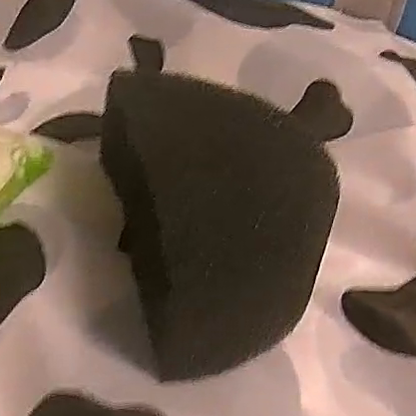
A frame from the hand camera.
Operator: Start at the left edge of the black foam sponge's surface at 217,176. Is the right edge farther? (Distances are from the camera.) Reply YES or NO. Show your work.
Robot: Normal (right, down, forward): (0.08, -0.78, -0.62)
Result: YES
